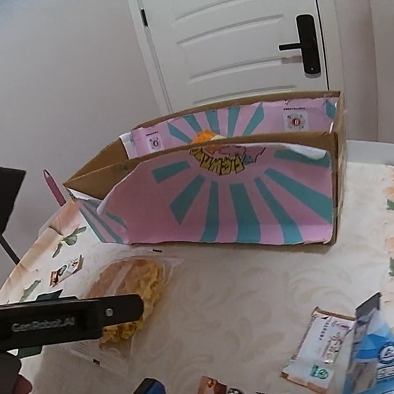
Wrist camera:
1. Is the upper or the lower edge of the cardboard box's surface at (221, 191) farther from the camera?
lower
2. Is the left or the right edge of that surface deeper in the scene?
left
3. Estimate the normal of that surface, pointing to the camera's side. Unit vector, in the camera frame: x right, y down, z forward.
x=-0.42, y=0.54, z=-0.73
